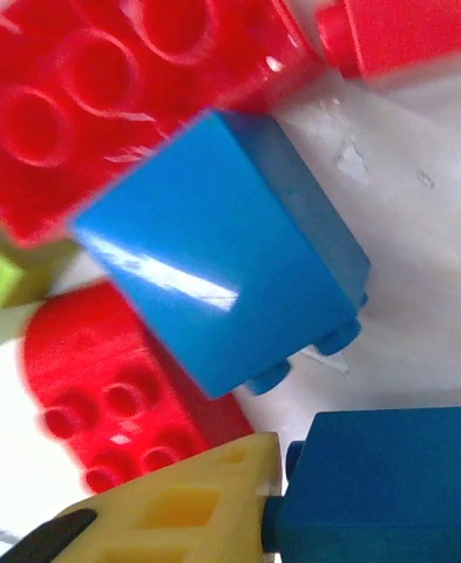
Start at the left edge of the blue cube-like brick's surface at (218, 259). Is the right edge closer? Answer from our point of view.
yep

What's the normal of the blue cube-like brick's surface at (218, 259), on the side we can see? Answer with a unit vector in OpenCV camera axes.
[-0.33, 0.32, -0.89]

